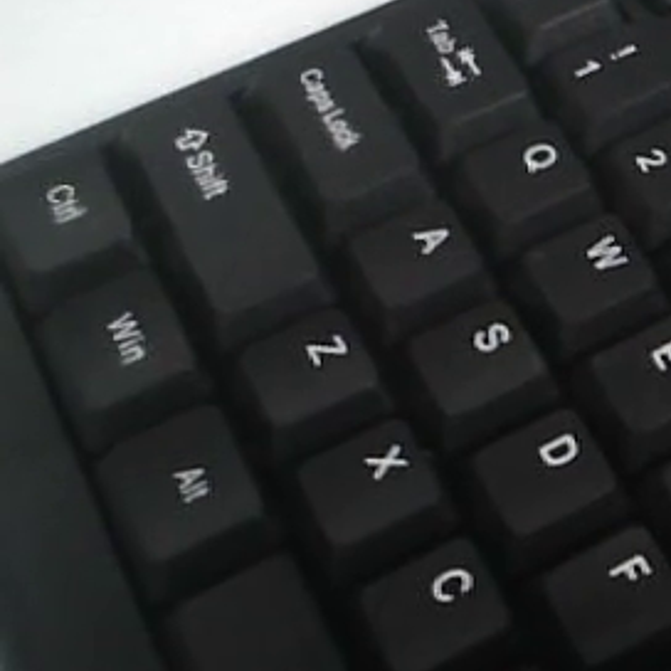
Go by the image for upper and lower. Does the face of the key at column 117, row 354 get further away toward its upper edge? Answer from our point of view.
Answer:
yes
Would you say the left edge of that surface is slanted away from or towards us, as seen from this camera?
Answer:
away from us
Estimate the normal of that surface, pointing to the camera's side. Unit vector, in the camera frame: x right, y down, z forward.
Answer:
[-0.37, -0.49, -0.79]
